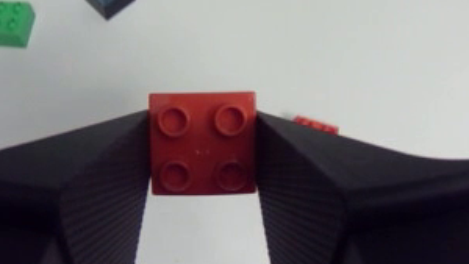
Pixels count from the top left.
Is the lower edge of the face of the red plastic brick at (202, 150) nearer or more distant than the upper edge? more distant
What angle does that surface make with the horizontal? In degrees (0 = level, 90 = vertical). 27 degrees
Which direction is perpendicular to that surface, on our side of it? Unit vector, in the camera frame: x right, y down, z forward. [0.01, 0.13, -0.99]
